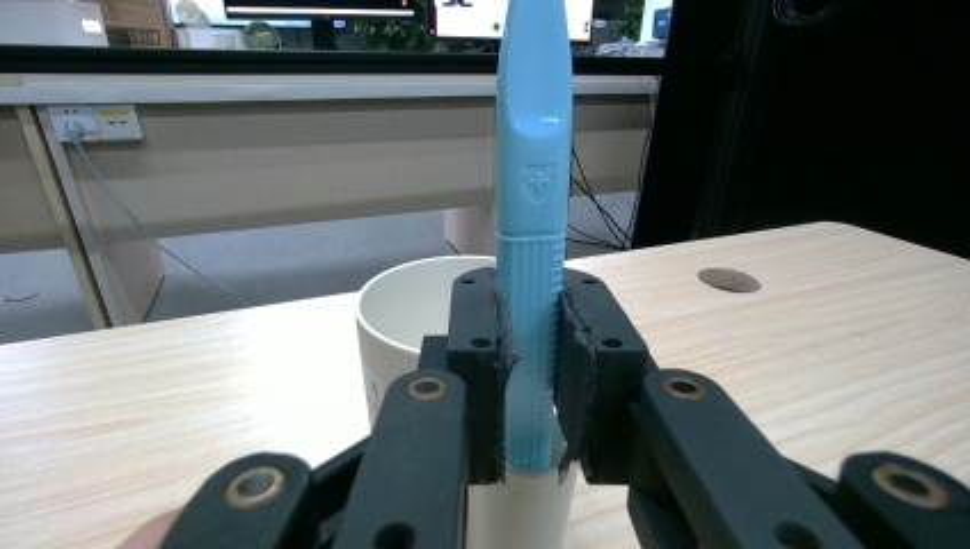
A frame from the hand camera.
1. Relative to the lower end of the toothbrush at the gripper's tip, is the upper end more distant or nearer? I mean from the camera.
Nearer.
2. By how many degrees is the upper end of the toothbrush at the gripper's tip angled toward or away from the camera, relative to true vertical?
Away by 7°.
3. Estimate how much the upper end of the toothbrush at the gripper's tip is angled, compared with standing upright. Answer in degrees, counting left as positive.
2
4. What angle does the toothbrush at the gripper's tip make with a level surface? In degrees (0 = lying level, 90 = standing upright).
83°.
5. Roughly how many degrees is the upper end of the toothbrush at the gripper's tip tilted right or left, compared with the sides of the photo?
Right by 1°.
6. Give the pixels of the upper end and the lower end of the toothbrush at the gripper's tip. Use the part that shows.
(535,0) and (530,470)
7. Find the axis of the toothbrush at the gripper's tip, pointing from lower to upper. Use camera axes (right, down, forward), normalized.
(-0.02, -0.95, -0.31)
